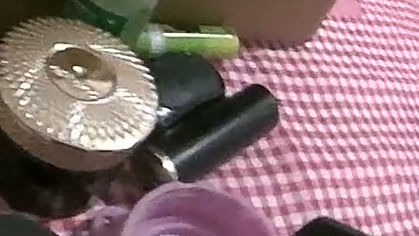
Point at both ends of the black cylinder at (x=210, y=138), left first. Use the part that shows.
(x=144, y=175) and (x=275, y=99)
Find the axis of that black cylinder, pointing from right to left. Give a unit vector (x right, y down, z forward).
[-0.60, 0.31, -0.74]
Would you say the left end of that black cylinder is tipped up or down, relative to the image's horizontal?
down
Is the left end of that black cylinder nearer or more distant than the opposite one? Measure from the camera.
nearer
